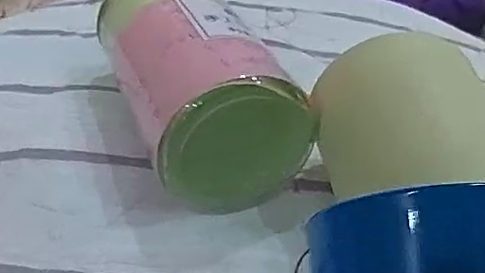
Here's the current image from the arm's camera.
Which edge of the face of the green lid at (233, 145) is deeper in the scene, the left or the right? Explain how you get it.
Normal (right, down, forward): [0.33, 0.53, -0.78]
Result: right
